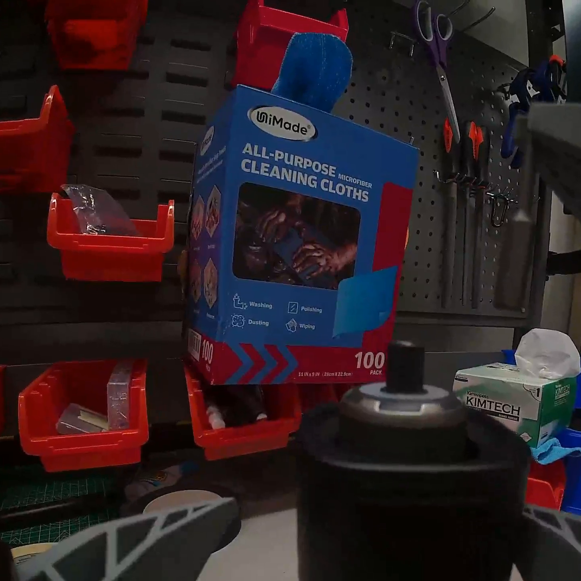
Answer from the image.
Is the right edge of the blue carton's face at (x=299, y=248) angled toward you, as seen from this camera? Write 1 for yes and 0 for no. 0
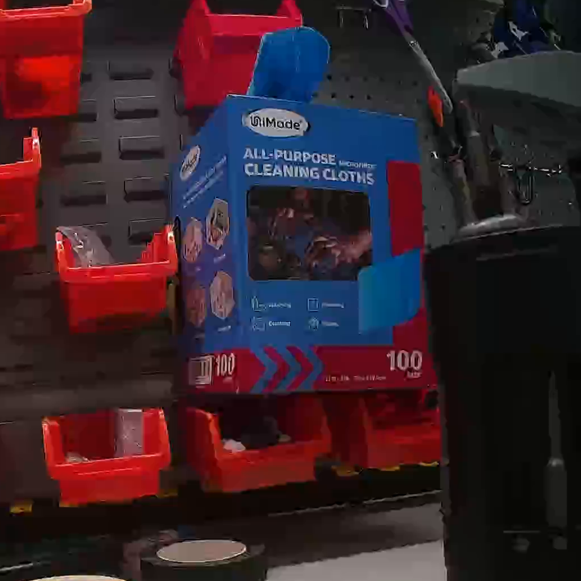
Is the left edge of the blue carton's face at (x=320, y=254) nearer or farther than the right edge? nearer
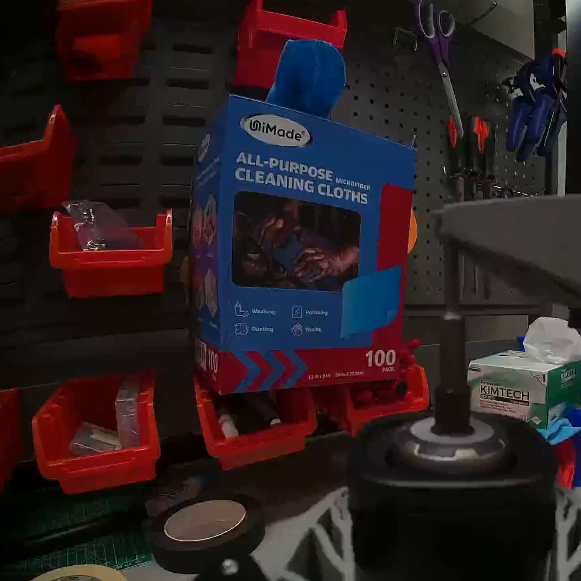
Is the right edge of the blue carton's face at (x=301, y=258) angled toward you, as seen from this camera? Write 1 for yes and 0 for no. 0
